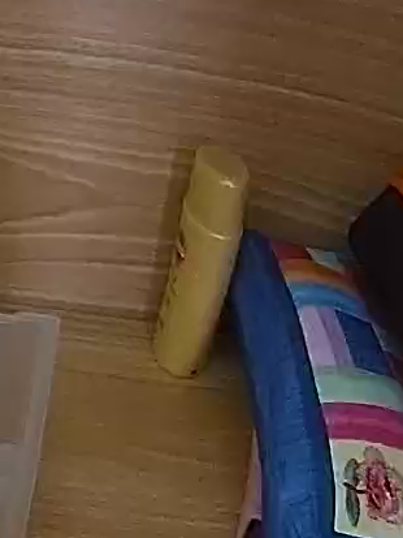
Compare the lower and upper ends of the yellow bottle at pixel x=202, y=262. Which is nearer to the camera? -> upper
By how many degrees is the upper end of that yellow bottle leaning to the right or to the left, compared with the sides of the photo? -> right by 14 degrees
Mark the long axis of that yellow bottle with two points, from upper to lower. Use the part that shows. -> x=226, y=150 and x=171, y=373
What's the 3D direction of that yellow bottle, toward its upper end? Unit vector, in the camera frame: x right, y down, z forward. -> (0.24, -0.85, -0.48)
